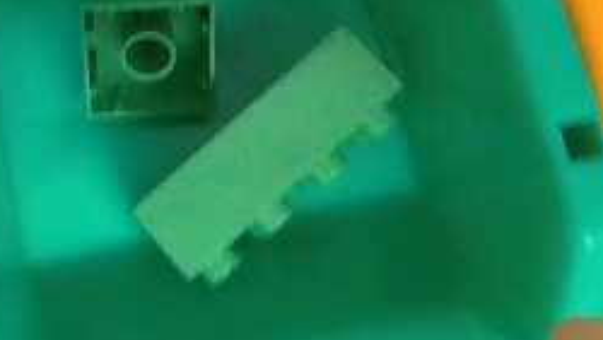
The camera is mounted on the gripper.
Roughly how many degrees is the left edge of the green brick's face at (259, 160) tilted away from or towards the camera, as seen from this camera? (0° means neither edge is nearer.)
Towards by 7 degrees.
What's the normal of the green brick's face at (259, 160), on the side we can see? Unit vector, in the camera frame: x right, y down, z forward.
x=0.16, y=-0.09, z=-0.98
